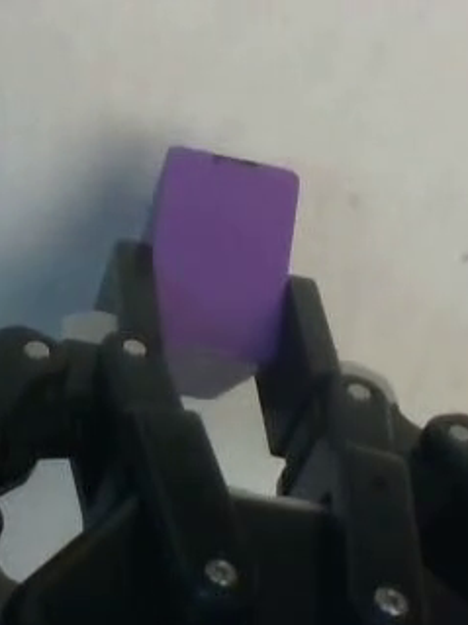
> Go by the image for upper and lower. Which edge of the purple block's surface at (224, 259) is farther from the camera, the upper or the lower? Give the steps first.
Normal (right, down, forward): (0.19, -0.34, -0.92)
Result: upper
